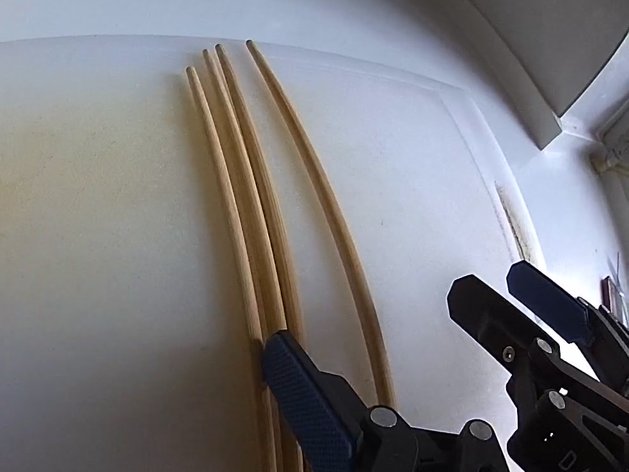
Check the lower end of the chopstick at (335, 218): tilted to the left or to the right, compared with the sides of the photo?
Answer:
right
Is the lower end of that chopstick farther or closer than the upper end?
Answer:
closer
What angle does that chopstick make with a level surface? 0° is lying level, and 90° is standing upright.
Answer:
1°
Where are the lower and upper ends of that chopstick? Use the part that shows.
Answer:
(389, 408) and (248, 40)
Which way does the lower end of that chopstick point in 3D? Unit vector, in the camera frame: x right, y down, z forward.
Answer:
(0.34, 0.91, -0.24)
